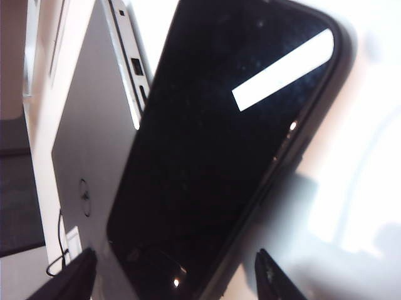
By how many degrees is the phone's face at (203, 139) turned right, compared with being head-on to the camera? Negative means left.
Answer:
-46
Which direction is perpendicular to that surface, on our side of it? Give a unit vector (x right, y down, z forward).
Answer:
x=-0.73, y=0.02, z=-0.69
